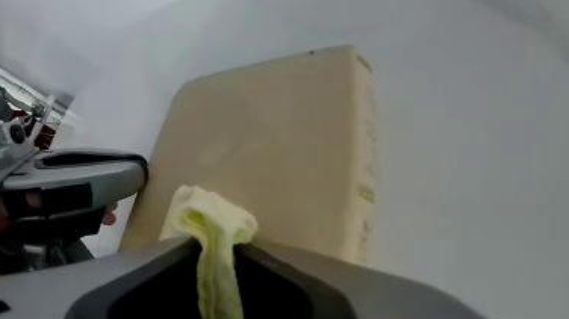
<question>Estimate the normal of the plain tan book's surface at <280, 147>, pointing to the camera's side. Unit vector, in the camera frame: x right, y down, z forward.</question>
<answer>(-0.35, -0.32, -0.88)</answer>
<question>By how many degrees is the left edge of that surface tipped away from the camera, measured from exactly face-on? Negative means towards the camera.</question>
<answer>23</answer>
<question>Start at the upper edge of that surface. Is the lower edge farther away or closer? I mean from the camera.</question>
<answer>Closer</answer>
